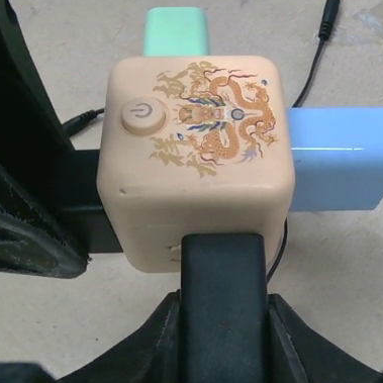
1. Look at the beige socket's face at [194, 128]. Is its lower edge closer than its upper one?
yes
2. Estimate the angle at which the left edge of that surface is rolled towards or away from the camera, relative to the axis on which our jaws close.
towards by 1 degree
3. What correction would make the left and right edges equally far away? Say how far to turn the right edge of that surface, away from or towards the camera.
turn it away from the camera by 4 degrees
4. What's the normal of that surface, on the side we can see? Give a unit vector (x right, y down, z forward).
x=-0.06, y=-0.50, z=-0.87
